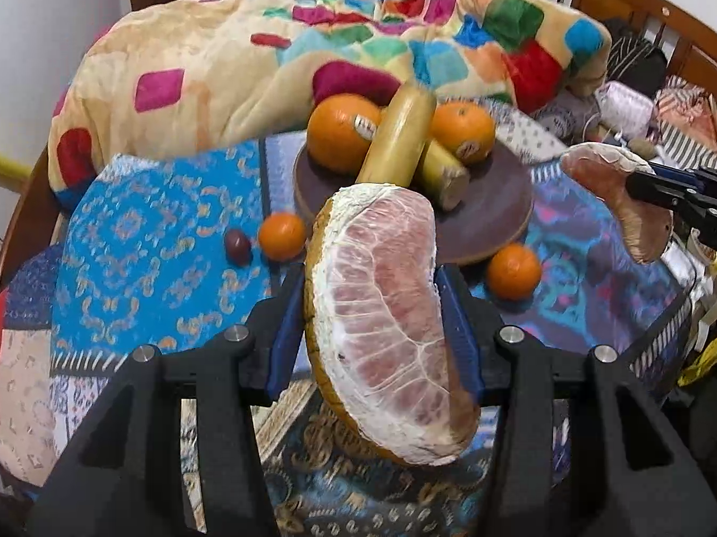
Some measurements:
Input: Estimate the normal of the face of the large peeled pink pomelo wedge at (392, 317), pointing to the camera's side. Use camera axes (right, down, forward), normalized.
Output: x=0.32, y=-0.41, z=-0.86
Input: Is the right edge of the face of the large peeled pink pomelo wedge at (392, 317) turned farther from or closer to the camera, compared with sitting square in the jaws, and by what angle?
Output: 20° farther
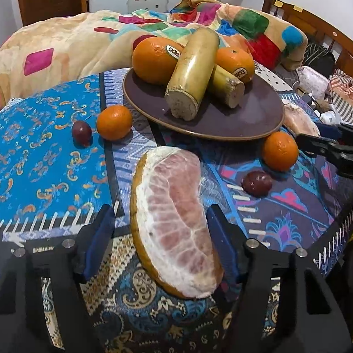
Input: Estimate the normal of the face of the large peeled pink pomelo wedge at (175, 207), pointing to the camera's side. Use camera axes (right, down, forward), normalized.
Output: x=0.34, y=-0.50, z=-0.80
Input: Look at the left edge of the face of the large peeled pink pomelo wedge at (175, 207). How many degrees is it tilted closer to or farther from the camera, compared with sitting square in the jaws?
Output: 15° closer
